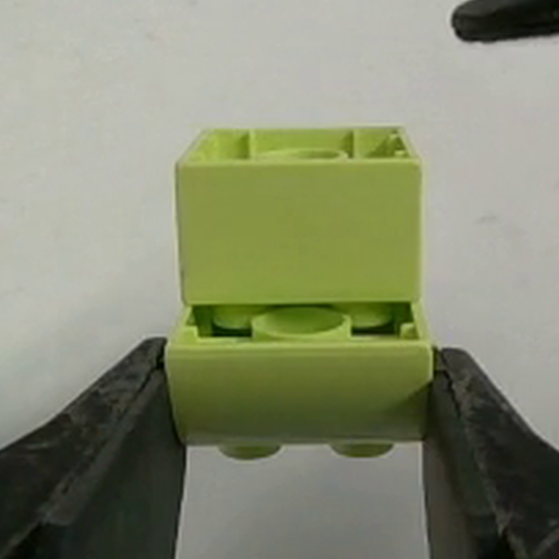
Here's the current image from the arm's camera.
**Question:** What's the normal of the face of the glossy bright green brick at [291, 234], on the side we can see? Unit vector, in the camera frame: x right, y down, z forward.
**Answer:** [-0.01, 0.22, -0.98]

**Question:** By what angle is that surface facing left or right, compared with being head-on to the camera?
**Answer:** 0°.

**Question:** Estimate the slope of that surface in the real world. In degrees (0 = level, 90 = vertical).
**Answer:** 54°.

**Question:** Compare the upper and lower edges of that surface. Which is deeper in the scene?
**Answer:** Lower.

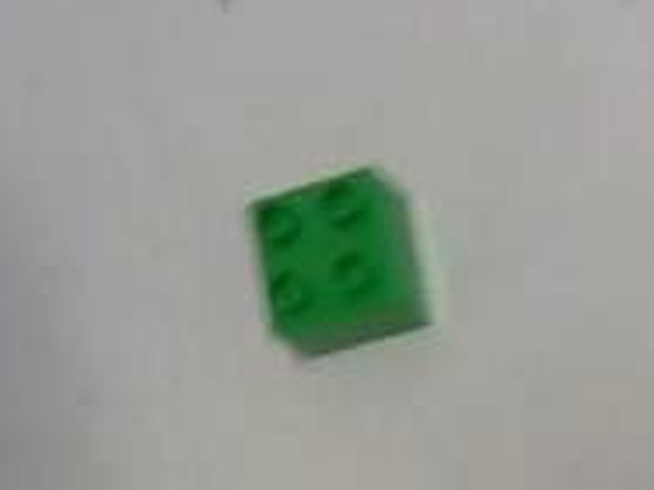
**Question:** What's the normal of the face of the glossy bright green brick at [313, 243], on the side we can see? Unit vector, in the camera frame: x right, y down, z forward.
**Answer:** [-0.45, -0.29, -0.85]

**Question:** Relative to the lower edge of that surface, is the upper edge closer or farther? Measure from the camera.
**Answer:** Farther.

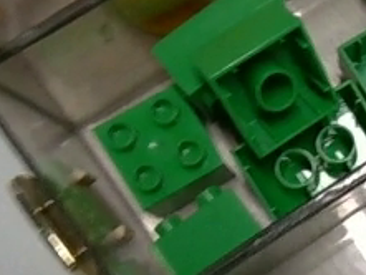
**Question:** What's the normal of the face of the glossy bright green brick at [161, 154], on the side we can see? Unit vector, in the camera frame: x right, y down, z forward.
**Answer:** [-0.24, -0.26, -0.94]

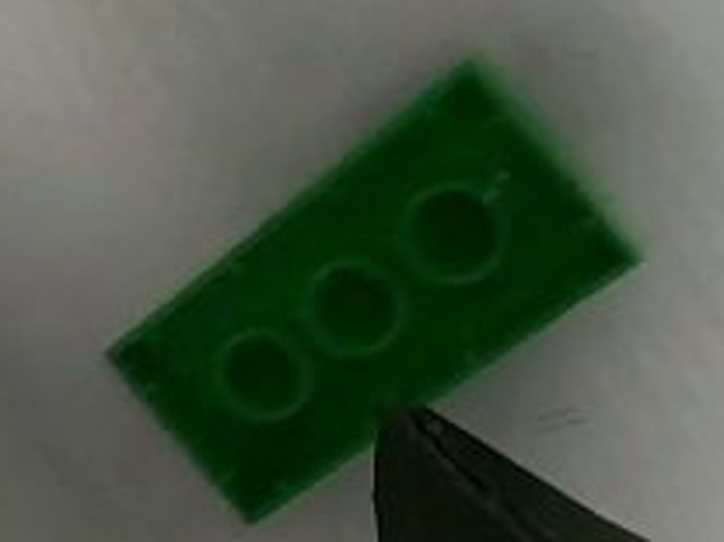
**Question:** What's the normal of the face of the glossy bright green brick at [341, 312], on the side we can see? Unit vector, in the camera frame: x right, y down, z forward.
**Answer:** [-0.15, 0.31, -0.94]

